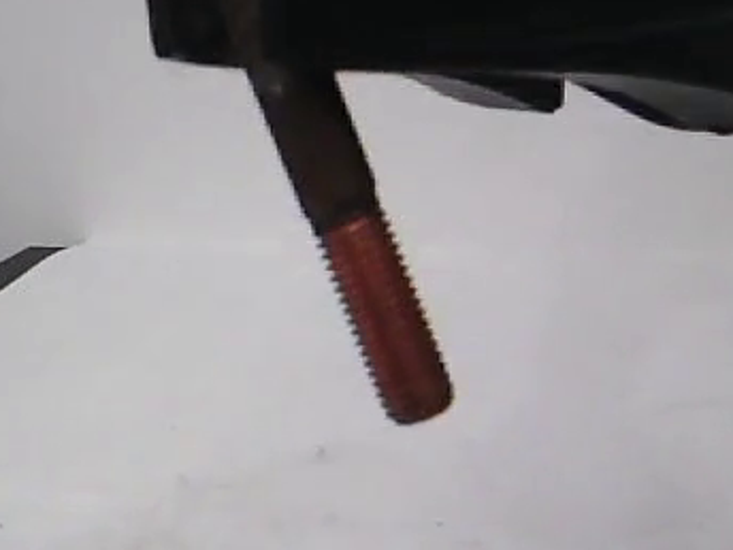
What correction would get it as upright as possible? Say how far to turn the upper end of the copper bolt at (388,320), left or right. turn it right by 17 degrees
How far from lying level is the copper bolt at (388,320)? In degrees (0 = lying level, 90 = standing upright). 72 degrees
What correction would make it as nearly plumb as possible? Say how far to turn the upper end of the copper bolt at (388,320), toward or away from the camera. turn it toward the camera by 8 degrees
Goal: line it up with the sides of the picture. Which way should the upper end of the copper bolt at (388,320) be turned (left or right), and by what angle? turn it right by 21 degrees
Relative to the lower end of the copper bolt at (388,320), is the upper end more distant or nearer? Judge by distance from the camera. nearer
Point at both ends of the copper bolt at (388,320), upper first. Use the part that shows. (350,220) and (425,420)
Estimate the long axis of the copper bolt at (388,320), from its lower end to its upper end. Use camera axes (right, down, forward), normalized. (-0.35, -0.92, -0.18)
